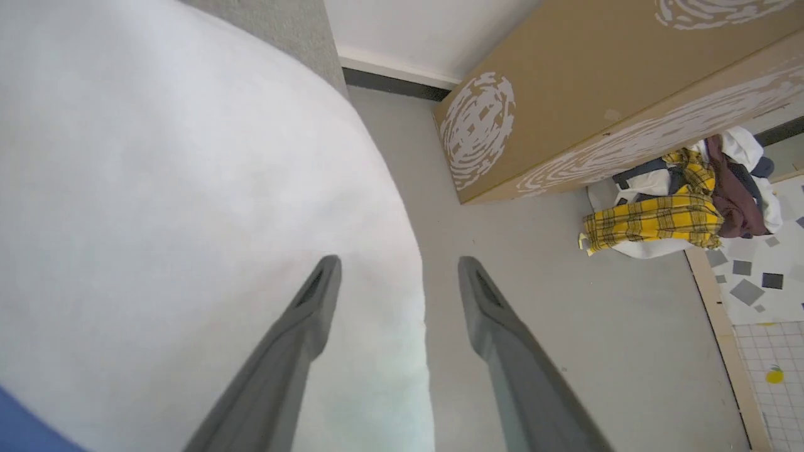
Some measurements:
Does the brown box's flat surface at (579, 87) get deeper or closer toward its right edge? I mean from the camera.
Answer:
closer
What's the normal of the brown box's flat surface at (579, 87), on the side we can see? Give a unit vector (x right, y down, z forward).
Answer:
(-0.84, 0.16, -0.52)
